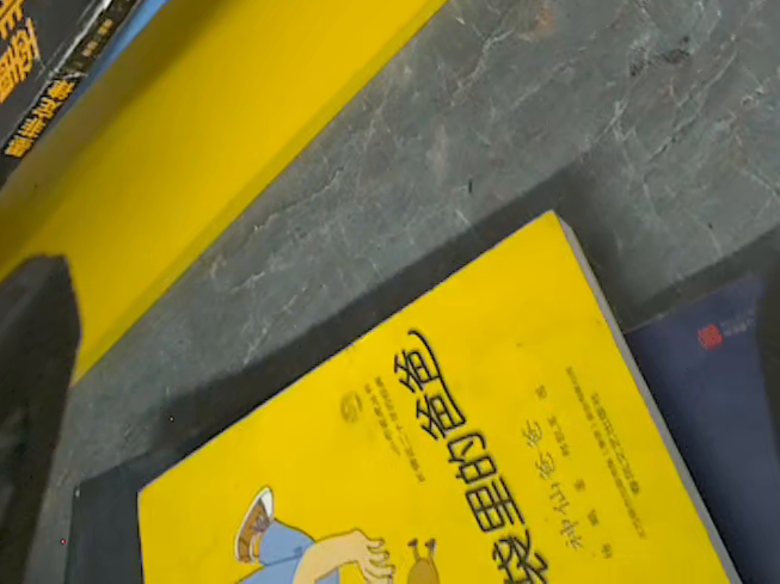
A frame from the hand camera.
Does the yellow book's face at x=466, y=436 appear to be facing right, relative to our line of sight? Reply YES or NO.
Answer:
NO
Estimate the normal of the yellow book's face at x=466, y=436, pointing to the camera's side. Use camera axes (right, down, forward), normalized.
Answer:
(-0.51, -0.06, -0.86)
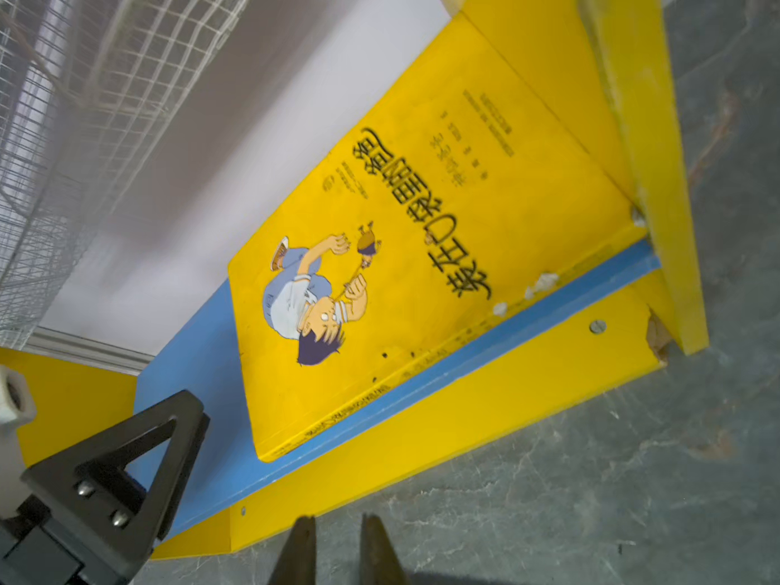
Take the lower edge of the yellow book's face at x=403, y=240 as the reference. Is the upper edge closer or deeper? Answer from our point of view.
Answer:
Deeper.
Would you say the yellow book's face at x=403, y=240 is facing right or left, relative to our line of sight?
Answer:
Left.
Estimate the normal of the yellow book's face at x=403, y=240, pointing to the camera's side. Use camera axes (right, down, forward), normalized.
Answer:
(-0.56, -0.28, -0.78)
